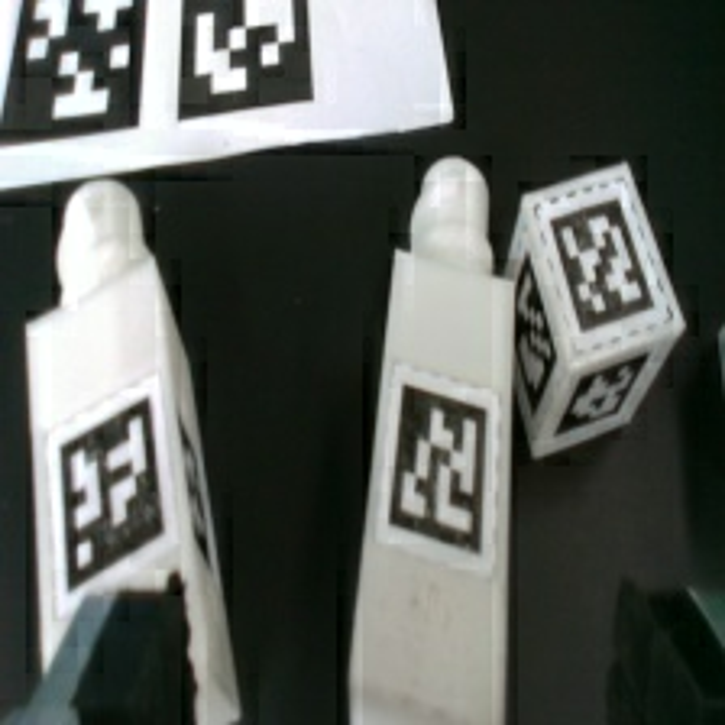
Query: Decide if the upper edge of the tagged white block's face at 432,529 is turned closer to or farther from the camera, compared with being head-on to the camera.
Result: farther
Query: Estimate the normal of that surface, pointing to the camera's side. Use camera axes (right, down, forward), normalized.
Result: [-0.02, -0.52, -0.86]
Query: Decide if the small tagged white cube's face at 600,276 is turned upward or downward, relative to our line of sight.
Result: up
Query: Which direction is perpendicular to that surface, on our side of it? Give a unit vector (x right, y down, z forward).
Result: [0.02, -0.48, -0.88]
